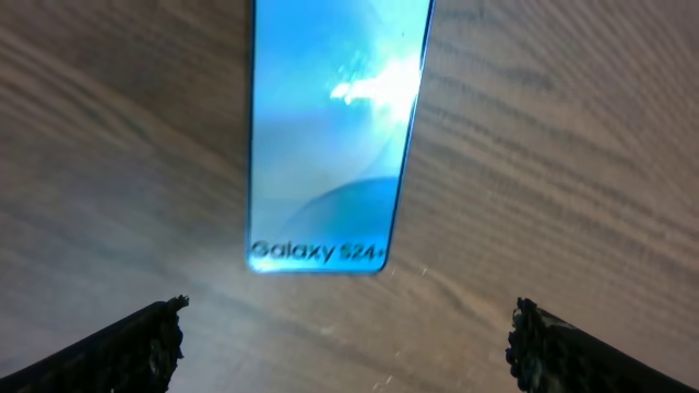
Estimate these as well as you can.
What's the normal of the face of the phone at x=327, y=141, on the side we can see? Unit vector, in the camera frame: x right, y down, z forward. (0.13, 0.37, -0.92)
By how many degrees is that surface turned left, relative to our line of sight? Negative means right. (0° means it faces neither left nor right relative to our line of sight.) -4
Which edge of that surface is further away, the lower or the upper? lower
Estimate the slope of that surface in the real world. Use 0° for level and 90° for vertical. 1 degree
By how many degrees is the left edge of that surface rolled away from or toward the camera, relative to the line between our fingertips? toward by 8 degrees
